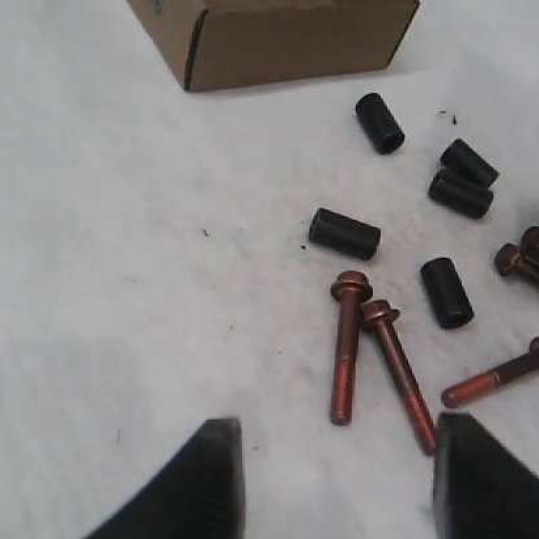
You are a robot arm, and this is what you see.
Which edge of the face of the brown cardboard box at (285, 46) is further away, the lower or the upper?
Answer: the lower edge
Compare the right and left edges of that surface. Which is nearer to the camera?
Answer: the left edge
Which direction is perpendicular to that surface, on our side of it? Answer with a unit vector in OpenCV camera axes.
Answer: (0.48, 0.78, -0.41)
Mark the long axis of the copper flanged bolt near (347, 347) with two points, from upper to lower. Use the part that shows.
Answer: (353, 271) and (340, 424)
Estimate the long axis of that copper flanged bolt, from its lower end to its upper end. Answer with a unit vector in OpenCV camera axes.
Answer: (0.14, -0.82, 0.55)
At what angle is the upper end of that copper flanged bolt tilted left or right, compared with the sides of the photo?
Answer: right by 5 degrees
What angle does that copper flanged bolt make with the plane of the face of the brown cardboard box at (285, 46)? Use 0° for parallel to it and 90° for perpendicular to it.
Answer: 53 degrees
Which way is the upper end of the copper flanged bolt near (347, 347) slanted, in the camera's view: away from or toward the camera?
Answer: away from the camera
